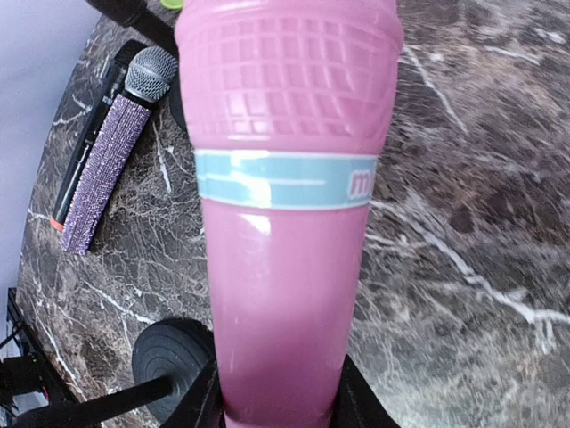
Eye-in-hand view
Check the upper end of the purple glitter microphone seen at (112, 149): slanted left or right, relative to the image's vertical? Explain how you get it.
Ends: upper (164, 50); lower (73, 253)
Result: right

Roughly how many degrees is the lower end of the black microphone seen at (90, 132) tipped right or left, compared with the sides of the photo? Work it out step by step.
Ends: lower (55, 229); upper (137, 40)
Result: 23 degrees left

